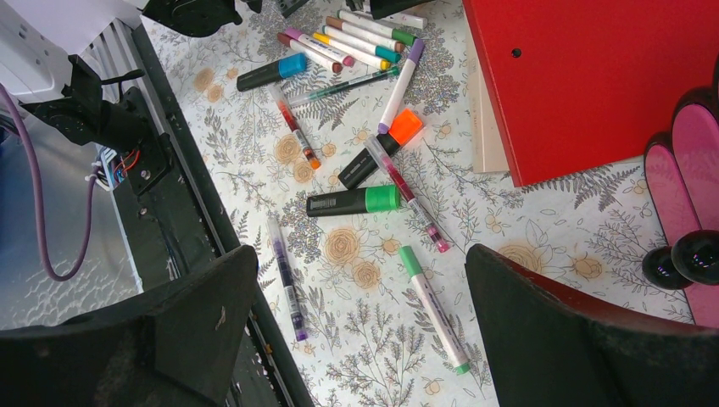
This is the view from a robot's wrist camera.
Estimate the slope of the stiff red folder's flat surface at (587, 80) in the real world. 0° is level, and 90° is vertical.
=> 21°
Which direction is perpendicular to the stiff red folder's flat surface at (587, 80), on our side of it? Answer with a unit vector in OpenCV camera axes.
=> [-0.14, 0.00, -0.99]
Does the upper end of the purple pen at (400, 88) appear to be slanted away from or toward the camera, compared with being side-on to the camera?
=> Away
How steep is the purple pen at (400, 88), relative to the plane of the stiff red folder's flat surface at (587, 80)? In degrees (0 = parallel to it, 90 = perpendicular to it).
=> 18°
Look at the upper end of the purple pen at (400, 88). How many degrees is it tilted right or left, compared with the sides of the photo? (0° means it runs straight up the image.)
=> 23° right
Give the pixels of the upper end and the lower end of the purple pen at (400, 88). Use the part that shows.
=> (421, 39) and (381, 133)
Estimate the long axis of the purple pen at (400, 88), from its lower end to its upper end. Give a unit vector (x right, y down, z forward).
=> [0.37, -0.89, 0.26]
